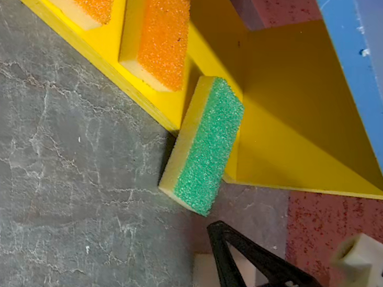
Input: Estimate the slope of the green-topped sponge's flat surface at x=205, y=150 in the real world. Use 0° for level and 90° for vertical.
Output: 9 degrees.
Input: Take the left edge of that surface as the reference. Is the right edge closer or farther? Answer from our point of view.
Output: Farther.
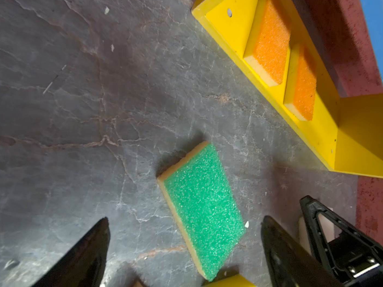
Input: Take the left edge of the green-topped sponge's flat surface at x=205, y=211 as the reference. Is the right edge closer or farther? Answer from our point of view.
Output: Farther.
